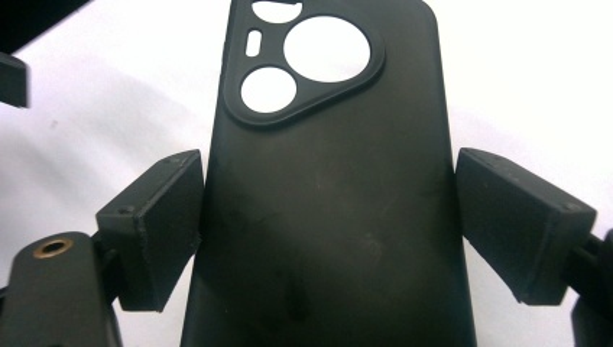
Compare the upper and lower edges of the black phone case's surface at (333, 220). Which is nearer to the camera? Lower
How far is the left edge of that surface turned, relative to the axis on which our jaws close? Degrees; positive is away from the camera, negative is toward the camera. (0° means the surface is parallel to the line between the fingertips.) 3
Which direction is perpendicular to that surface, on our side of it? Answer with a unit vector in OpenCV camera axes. x=-0.04, y=-0.35, z=-0.94
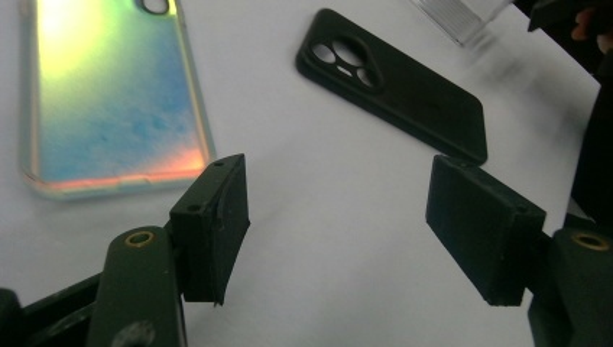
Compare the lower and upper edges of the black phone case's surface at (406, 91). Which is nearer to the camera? Lower
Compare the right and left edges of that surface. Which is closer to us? Left
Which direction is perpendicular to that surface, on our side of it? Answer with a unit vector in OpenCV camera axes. x=0.39, y=-0.44, z=-0.81
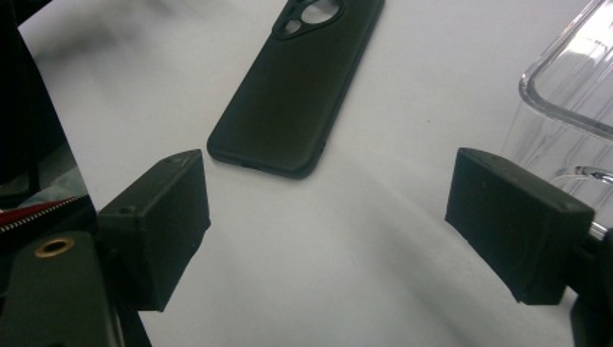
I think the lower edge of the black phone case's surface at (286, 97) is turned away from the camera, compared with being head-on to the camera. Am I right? No
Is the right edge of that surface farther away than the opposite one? No
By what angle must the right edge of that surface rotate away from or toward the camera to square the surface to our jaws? Turn it 18° away from the camera
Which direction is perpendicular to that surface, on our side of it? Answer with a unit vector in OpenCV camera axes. x=-0.30, y=-0.46, z=-0.84
